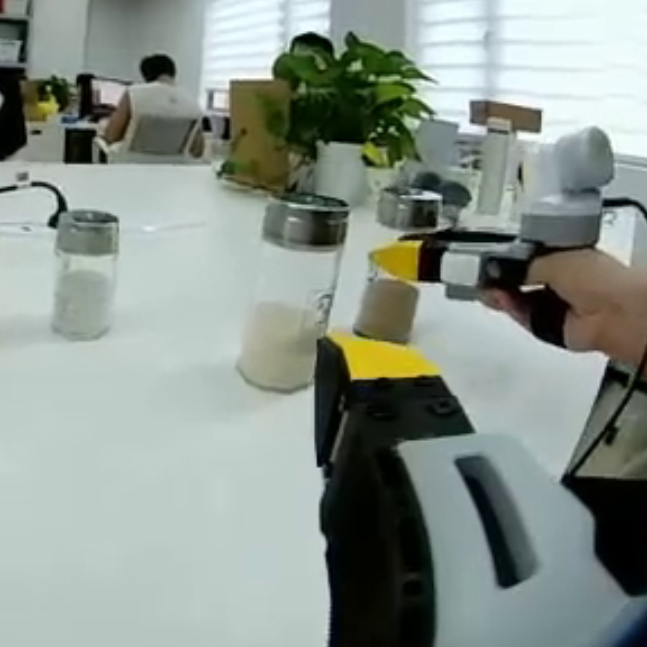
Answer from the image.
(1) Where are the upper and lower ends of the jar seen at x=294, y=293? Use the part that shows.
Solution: x=312, y=196 and x=269, y=389
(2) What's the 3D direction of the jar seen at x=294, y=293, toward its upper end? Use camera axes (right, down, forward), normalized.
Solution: x=0.21, y=-0.91, z=-0.35
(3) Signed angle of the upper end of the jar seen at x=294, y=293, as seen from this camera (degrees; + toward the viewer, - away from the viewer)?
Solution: 19
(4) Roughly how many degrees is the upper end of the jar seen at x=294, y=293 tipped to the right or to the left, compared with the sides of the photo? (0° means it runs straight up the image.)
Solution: to the right by 13°
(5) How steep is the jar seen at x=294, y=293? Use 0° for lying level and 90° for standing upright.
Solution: 87°
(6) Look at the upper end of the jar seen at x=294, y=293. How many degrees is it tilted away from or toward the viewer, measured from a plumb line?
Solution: away from the viewer by 3°
